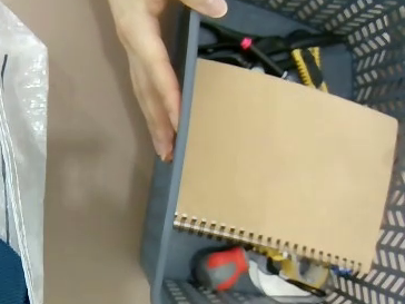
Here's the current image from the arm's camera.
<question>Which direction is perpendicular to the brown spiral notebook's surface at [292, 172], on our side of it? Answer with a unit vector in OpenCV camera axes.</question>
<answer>x=0.22, y=-0.05, z=-0.97</answer>
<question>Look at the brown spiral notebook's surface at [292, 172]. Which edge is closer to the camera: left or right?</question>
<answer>Left</answer>
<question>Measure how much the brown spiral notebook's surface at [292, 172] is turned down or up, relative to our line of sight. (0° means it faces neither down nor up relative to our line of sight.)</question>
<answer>0 degrees</answer>
